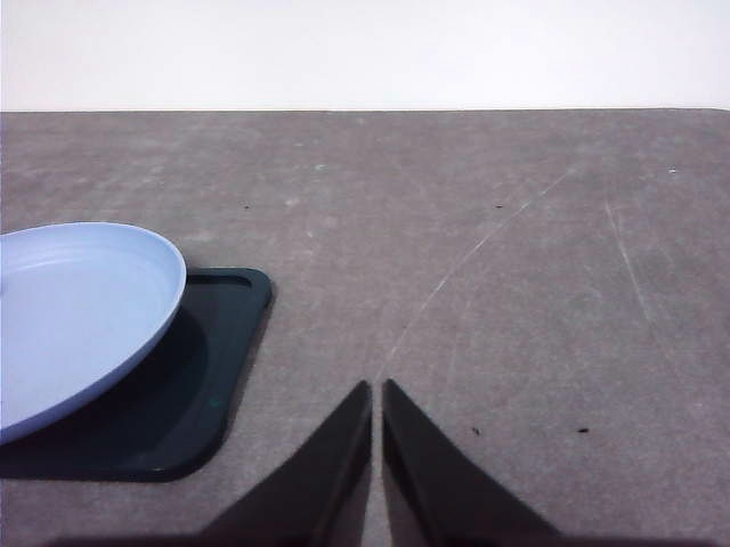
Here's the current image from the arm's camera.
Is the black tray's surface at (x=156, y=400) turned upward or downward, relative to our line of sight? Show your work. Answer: Normal (right, down, forward): (-0.04, -0.83, -0.55)
Result: up
